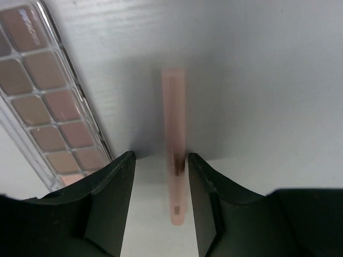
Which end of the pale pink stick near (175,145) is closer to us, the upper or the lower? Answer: the upper end
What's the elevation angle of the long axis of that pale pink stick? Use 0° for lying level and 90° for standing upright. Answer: 2°
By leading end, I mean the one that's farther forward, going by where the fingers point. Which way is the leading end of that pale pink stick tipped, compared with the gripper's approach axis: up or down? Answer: up
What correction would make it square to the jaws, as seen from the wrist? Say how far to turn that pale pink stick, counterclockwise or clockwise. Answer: turn it 2° clockwise
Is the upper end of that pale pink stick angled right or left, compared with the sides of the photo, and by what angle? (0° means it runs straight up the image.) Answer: 1° left
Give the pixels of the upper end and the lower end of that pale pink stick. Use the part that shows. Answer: (173,68) and (177,225)
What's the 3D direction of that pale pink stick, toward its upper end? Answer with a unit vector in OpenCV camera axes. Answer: (-0.03, -0.86, -0.51)
